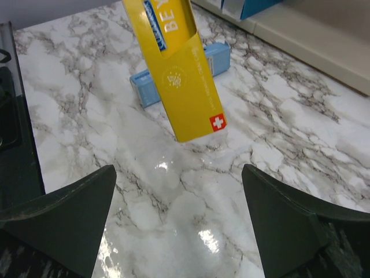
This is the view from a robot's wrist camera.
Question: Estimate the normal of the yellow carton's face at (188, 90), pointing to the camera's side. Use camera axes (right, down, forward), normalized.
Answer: (-0.07, 0.26, -0.96)

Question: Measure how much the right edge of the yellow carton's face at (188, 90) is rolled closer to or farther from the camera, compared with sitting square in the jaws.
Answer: Closer by 4 deg

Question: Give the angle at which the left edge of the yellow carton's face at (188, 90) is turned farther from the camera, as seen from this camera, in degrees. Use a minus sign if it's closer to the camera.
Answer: 3

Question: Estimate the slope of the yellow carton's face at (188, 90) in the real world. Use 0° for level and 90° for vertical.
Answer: 51 deg

